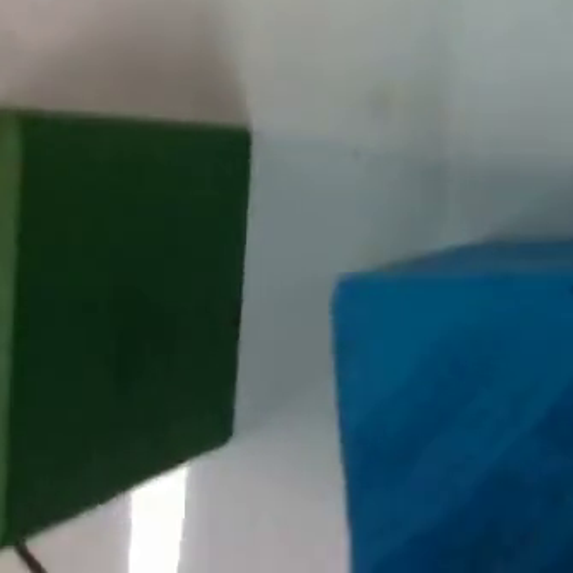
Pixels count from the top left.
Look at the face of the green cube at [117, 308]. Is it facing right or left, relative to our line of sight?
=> right
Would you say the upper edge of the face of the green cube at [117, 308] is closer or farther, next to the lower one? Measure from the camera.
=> closer
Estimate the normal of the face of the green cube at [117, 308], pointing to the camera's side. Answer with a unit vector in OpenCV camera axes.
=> x=0.90, y=0.09, z=-0.42
